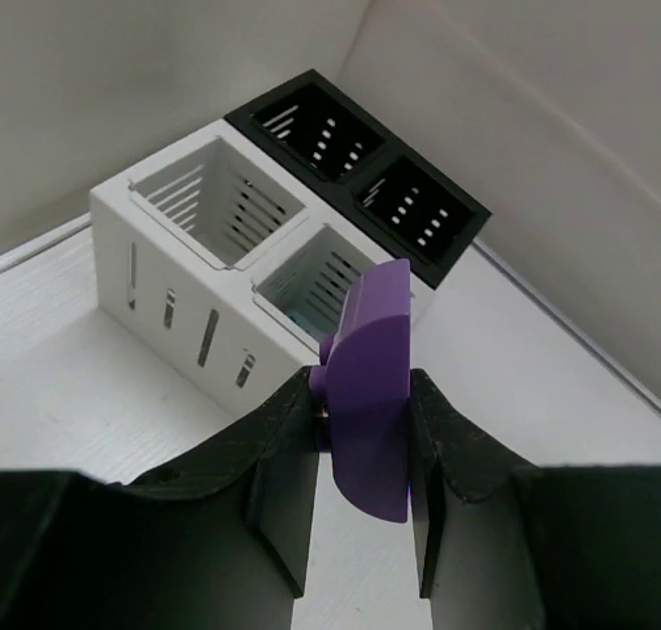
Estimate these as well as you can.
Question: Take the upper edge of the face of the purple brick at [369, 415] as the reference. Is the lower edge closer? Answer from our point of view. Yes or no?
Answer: No

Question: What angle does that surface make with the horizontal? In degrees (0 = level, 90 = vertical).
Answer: 61 degrees

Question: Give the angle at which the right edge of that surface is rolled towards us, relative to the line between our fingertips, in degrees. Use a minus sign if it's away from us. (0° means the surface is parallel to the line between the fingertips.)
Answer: 1

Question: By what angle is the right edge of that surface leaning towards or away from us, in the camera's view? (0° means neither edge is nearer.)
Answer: 3 degrees towards us

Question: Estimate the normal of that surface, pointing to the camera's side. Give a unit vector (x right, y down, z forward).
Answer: [-0.11, 0.43, -0.90]

